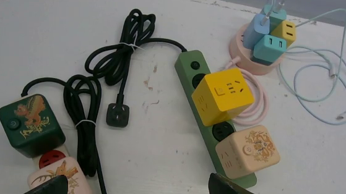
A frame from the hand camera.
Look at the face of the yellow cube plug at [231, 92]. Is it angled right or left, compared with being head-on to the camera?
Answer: Right.
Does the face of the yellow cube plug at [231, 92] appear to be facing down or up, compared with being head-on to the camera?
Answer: Up.
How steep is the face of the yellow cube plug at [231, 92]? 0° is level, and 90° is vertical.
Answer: 2 deg.
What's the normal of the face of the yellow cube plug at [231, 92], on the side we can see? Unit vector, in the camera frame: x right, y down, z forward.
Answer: (0.20, -0.46, -0.87)
